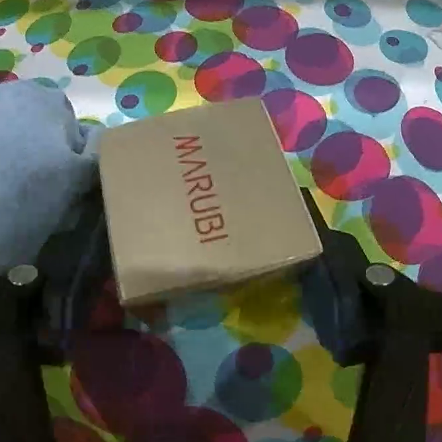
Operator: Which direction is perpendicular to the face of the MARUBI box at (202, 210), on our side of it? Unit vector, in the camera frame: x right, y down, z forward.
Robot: (0.03, -0.33, -0.94)
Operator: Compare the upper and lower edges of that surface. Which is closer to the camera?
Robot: lower
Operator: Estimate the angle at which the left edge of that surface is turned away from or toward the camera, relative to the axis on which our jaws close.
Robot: away by 1 deg
